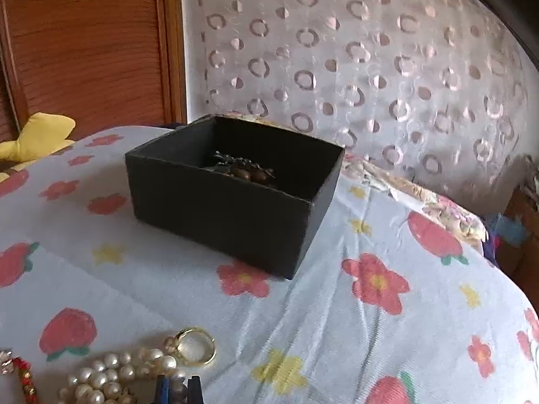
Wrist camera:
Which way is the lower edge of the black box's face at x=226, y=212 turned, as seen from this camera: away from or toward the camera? away from the camera
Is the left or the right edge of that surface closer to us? the right edge
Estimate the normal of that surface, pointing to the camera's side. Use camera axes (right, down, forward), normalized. x=-0.37, y=0.41, z=-0.83
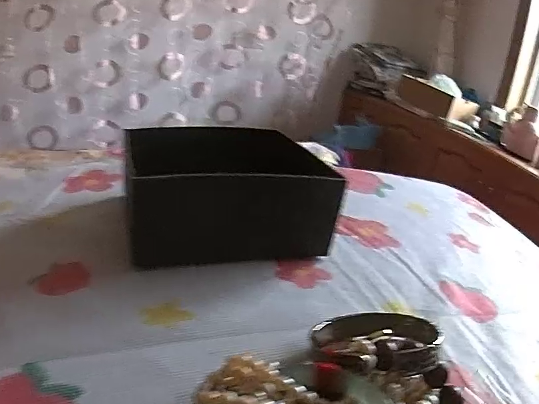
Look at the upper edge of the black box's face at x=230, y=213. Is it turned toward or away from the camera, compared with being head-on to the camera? toward the camera
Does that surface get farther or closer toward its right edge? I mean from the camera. farther
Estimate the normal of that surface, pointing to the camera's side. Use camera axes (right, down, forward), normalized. x=0.34, y=0.41, z=-0.85
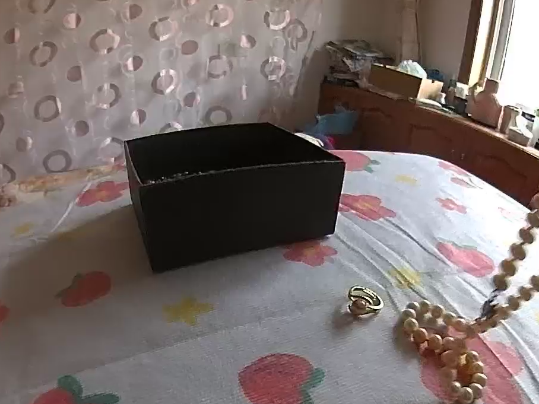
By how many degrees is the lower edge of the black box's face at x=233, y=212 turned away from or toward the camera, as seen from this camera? 25 degrees away from the camera
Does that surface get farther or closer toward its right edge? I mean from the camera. farther
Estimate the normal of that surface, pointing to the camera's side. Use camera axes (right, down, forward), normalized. x=0.40, y=0.39, z=-0.83
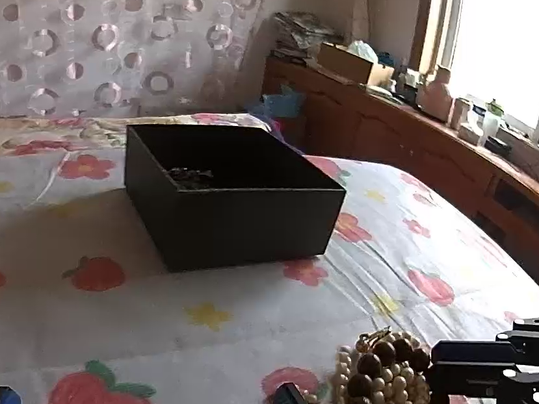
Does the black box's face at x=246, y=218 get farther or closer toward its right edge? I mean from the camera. farther
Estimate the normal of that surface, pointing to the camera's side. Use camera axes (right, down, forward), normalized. x=0.49, y=0.48, z=-0.73
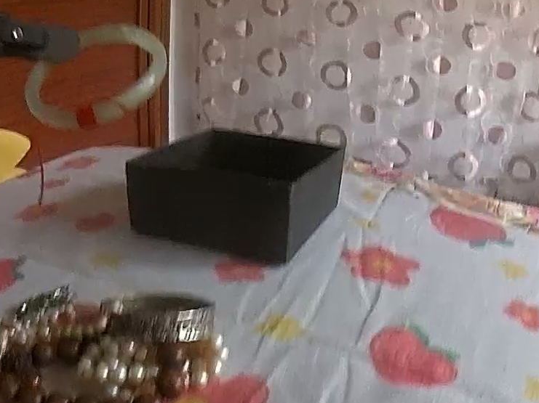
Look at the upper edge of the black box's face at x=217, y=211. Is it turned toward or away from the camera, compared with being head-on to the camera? toward the camera
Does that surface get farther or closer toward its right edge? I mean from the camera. closer
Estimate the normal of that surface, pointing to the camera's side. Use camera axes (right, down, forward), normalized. x=-0.38, y=0.31, z=-0.87
